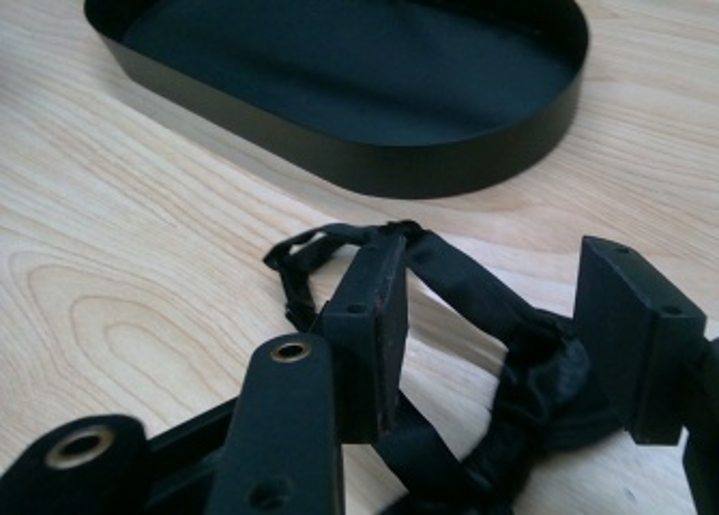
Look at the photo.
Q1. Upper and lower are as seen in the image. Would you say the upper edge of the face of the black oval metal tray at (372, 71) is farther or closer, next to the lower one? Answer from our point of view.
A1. Farther

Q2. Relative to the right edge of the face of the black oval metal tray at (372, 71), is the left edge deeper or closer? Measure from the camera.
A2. Deeper

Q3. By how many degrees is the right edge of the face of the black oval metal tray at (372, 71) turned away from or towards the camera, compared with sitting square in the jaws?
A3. Towards the camera by 4 degrees

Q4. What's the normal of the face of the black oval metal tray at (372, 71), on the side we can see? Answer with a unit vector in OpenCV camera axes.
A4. (-0.22, -0.57, -0.79)

